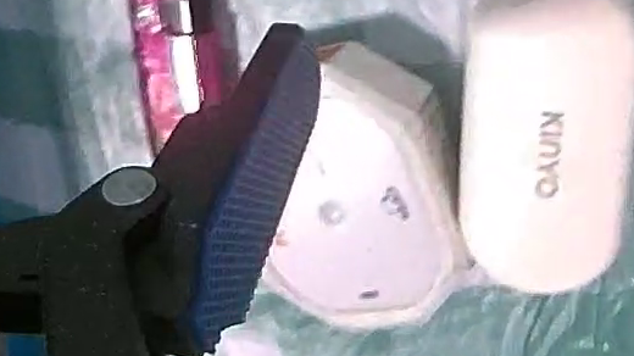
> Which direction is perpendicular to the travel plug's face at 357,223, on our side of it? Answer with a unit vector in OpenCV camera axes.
[-0.35, 0.44, -0.82]
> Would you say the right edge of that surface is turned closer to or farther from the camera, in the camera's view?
closer to the camera
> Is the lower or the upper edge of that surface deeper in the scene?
the lower edge
